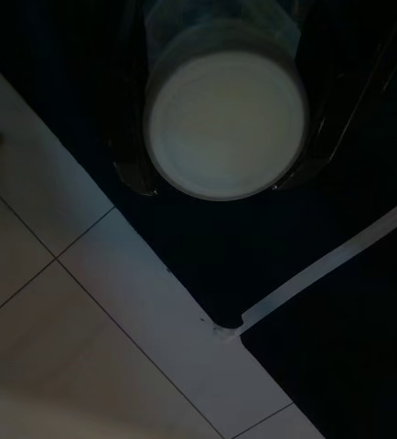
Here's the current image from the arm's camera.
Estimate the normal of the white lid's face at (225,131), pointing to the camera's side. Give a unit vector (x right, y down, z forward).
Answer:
[0.01, 0.62, -0.79]
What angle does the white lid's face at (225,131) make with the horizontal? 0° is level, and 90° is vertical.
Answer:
25°.
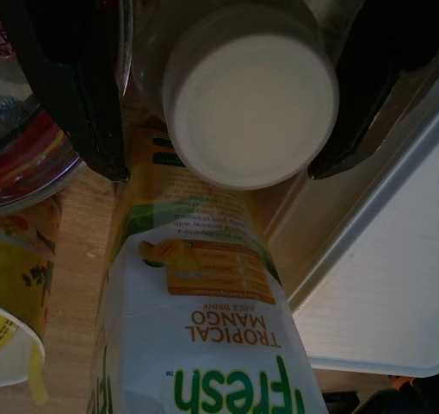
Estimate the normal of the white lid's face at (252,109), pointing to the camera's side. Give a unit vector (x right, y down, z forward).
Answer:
[0.17, 0.61, -0.78]
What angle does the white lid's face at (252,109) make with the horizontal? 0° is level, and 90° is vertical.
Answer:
5°.
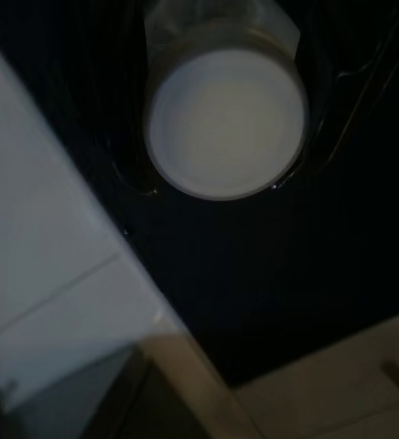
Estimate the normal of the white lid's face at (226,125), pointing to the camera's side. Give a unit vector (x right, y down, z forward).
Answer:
[0.04, 0.45, -0.89]
